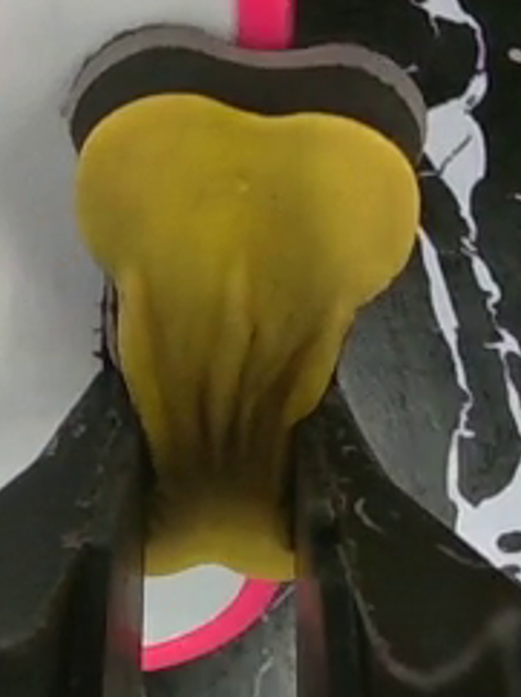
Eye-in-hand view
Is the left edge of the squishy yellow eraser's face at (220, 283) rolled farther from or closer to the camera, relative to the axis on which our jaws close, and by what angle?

0 degrees.

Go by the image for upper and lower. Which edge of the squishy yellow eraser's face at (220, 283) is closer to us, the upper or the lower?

Upper.

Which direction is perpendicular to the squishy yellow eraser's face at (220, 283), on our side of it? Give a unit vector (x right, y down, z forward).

(0.01, 0.43, -0.90)

